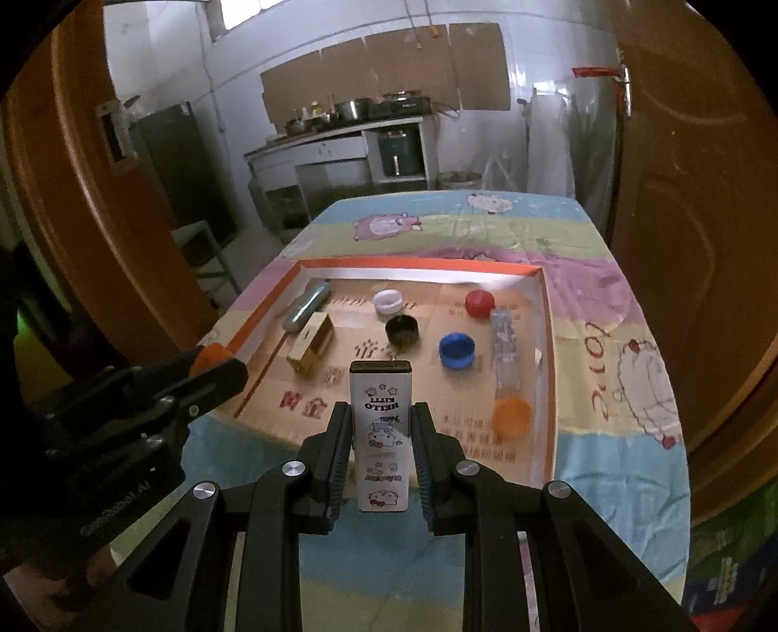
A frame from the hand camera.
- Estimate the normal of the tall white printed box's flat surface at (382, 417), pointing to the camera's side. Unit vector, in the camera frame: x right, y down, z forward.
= [0.01, -0.35, -0.94]
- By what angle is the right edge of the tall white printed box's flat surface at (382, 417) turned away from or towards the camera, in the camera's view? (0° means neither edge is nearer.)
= 1 degree towards
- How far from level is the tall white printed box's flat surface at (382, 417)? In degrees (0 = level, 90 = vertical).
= 30 degrees
